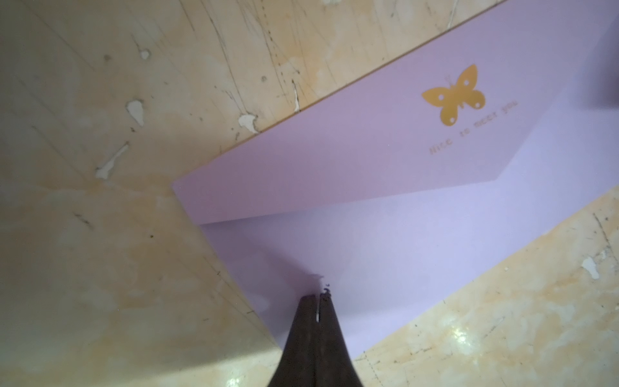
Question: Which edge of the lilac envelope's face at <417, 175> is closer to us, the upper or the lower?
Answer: the upper edge

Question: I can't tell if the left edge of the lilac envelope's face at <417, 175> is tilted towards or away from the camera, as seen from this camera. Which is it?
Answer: towards the camera

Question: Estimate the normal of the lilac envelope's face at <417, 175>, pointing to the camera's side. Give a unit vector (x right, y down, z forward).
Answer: [0.18, 0.24, -0.95]

